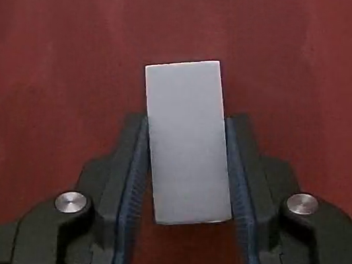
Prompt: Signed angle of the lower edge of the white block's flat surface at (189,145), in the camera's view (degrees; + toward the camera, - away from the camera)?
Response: -3

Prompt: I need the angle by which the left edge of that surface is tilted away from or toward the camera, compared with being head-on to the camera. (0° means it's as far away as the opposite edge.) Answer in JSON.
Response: {"direction": "none", "degrees": 0}

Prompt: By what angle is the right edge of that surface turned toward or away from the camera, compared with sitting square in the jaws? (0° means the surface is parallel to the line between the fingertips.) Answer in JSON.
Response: {"direction": "toward", "degrees": 1}

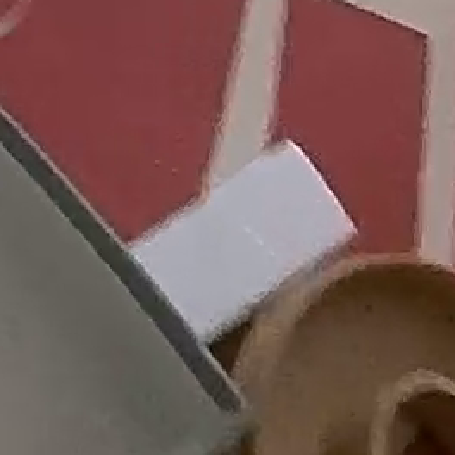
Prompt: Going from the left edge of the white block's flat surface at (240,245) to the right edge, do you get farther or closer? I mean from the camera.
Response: Farther.

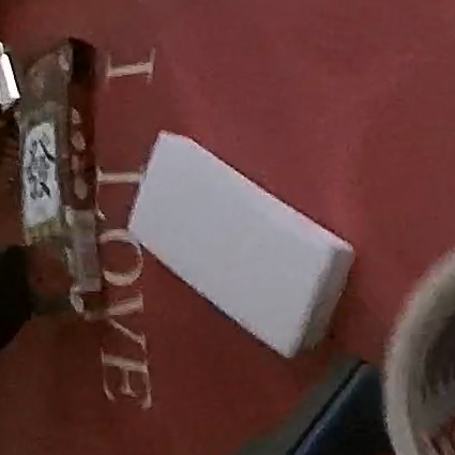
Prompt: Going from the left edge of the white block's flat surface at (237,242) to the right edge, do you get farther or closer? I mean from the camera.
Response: Closer.

